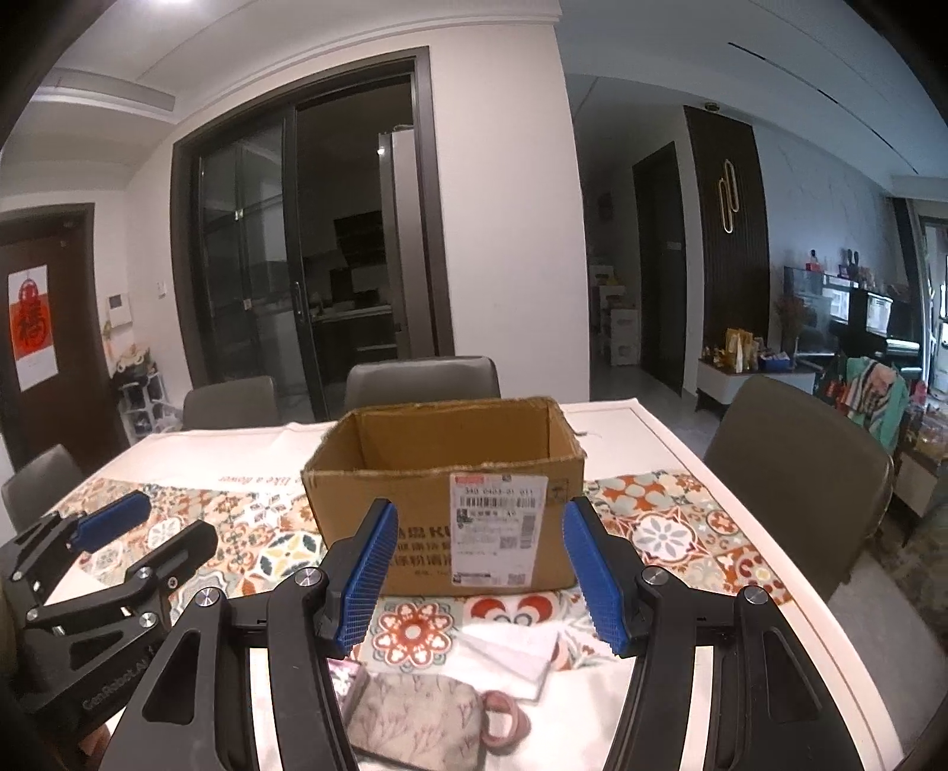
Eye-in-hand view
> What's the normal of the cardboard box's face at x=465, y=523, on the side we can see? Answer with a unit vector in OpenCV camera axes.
x=-0.02, y=0.31, z=-0.95
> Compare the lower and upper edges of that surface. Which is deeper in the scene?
lower
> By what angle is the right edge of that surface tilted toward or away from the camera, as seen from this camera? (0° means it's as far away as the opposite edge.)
3 deg toward
